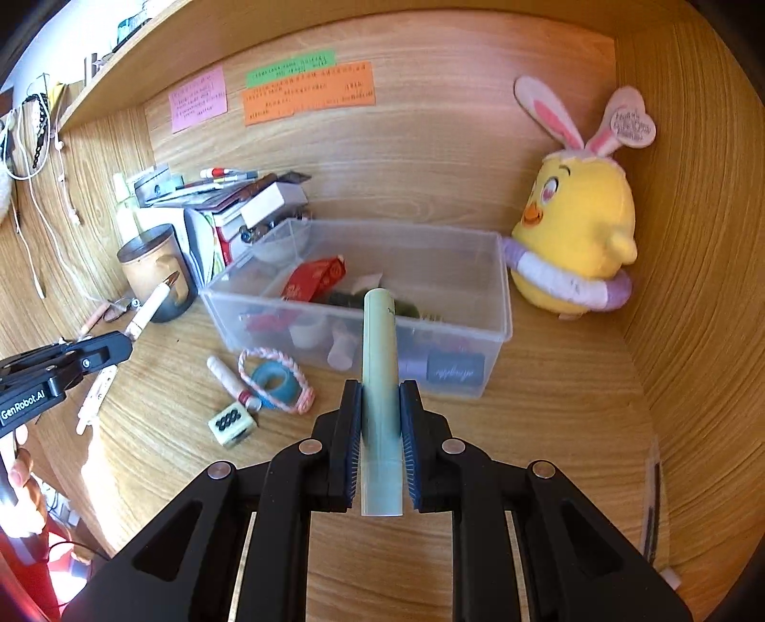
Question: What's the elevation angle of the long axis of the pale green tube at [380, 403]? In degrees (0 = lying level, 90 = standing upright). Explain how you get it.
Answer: Ends: upper [379, 288]; lower [382, 516]
Axis, lower to upper (right, down, forward): x=-0.02, y=-0.78, z=0.63
Up: x=-0.06, y=-0.78, z=-0.62
Result: 12°.

